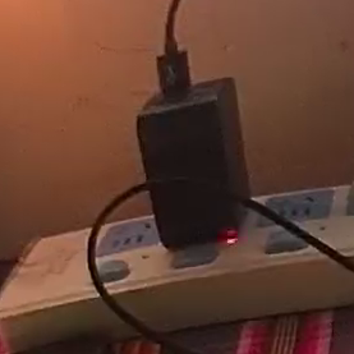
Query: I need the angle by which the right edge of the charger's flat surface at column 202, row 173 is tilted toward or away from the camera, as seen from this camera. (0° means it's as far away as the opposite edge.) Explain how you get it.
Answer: Normal (right, down, forward): x=-0.13, y=0.38, z=-0.92
Result: 6° toward
